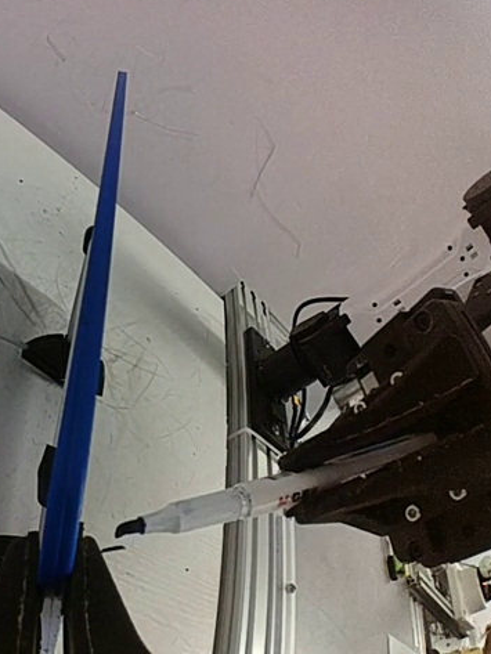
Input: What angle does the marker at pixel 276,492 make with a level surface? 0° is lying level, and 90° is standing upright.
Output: 29 degrees
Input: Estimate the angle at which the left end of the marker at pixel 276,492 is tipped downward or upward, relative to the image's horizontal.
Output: downward by 17 degrees
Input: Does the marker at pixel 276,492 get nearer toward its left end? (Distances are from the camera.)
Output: yes
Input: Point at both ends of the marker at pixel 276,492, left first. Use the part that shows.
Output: 114,532 and 433,434
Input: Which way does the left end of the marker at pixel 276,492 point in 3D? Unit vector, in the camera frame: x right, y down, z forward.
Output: x=-0.82, y=0.08, z=-0.56
